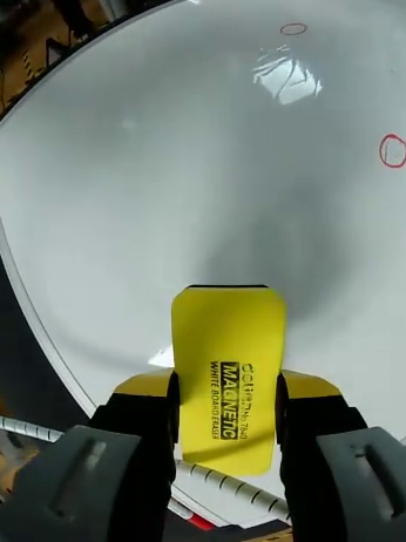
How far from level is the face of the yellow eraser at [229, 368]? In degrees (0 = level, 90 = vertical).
3 degrees

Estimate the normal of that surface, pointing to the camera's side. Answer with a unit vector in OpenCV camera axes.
[-0.14, -0.03, -0.99]

